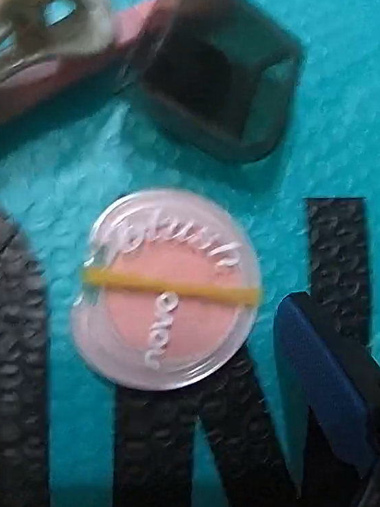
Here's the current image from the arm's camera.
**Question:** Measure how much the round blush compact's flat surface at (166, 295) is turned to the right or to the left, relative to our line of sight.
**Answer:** to the right by 8°

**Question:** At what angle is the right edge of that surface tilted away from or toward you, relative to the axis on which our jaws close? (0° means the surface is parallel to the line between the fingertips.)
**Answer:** 0°

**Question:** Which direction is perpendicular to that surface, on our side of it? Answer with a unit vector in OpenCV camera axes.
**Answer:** x=0.19, y=-0.02, z=-0.98

